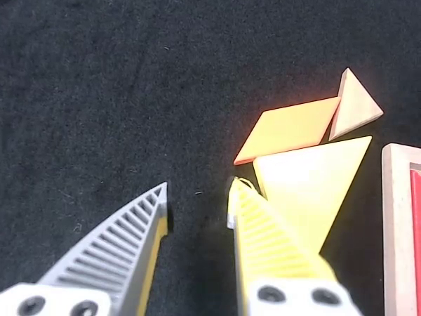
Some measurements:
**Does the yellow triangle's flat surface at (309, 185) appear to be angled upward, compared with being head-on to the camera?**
yes

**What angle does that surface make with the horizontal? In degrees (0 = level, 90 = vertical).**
1 degree

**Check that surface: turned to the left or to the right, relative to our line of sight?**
right

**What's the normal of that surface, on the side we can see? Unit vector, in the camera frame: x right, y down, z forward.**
[0.11, -0.32, -0.94]

